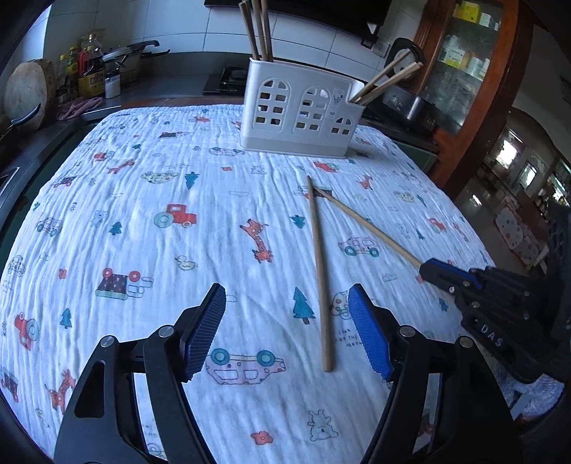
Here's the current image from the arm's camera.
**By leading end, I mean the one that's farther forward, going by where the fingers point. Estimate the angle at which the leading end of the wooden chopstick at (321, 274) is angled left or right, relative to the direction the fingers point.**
0°.

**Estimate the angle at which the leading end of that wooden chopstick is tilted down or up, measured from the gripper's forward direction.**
Up by 34°.

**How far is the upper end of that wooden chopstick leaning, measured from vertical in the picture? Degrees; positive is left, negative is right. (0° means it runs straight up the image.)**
6

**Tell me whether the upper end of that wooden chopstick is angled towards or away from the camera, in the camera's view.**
Away.

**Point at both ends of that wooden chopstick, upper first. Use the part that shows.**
(308, 175) and (329, 372)

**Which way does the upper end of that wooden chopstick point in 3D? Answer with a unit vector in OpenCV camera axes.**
(0.00, -0.76, 0.65)

